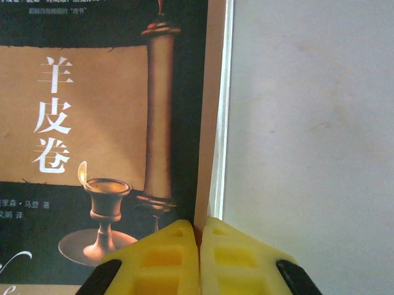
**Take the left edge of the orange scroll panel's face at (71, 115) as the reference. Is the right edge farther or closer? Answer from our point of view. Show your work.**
Normal (right, down, forward): (-0.15, 0.08, -0.99)
Result: closer

